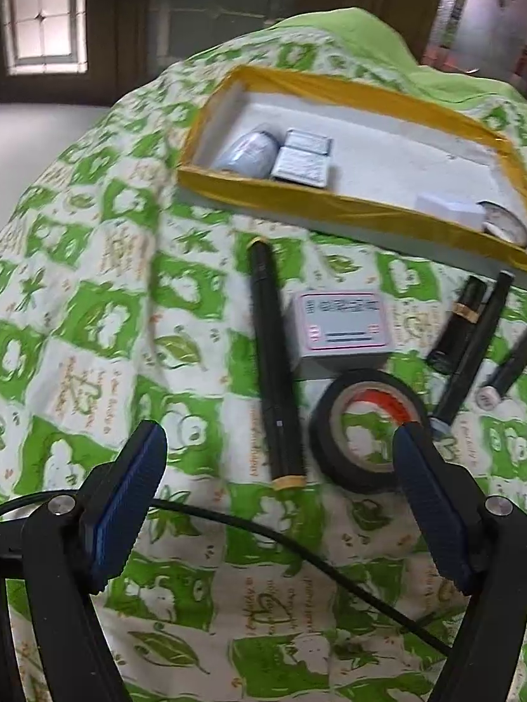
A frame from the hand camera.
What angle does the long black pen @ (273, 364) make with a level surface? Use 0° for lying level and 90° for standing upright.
3°.
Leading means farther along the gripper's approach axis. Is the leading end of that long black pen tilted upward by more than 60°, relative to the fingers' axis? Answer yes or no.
No.
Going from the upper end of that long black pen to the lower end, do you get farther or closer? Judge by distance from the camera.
Closer.
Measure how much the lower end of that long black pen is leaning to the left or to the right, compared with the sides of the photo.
7° right.
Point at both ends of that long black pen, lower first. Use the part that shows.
(288, 488) and (259, 240)
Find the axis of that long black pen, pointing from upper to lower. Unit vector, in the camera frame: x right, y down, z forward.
(0.08, 0.86, -0.50)
